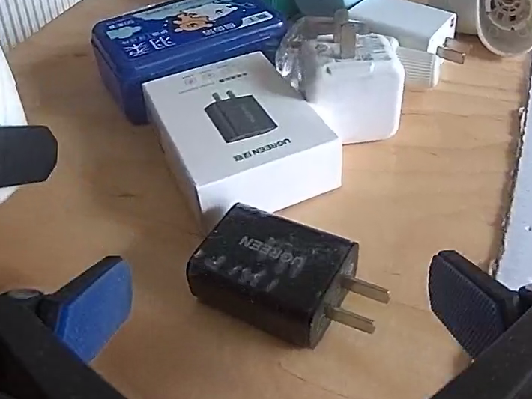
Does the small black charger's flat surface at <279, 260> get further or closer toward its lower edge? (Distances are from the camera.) Closer.
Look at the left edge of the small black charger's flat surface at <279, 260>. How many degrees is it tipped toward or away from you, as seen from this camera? 4° away.
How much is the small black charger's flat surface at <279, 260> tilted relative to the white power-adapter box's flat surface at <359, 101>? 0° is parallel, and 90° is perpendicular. 77°.
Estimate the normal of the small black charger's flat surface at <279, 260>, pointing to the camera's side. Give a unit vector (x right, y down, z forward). [-0.07, -0.68, -0.73]
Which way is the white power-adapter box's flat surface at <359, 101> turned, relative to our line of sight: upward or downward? Down.
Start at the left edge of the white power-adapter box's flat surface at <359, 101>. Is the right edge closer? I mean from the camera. No.
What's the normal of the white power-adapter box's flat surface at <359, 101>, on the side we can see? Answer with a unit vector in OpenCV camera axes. [0.16, 0.54, -0.83]
